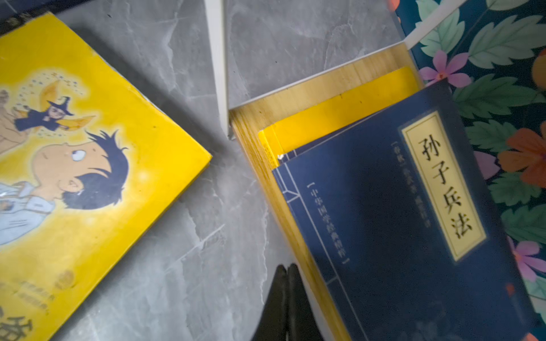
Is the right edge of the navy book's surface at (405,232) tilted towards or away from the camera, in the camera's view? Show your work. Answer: Normal (right, down, forward): [0.13, -0.01, -0.99]
Result: Away
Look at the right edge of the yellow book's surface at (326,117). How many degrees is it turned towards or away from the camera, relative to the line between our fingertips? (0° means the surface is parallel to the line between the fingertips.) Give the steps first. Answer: Normal (right, down, forward): [0.21, -0.06, -0.98]
Line between the fingertips: [1.00, 0.00, -0.05]
Result: Away by 15°
